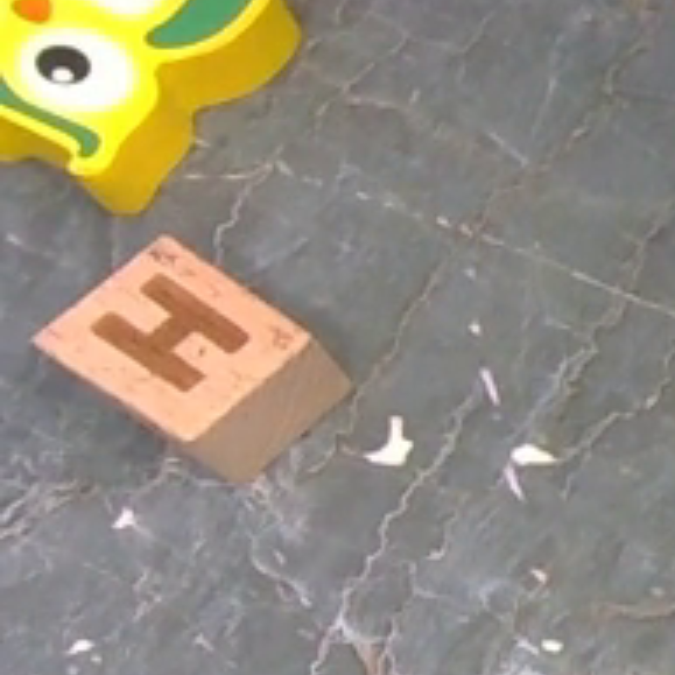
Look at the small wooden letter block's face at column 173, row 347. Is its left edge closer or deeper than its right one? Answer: deeper
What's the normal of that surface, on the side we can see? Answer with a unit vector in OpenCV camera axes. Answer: x=-0.23, y=-0.34, z=-0.91
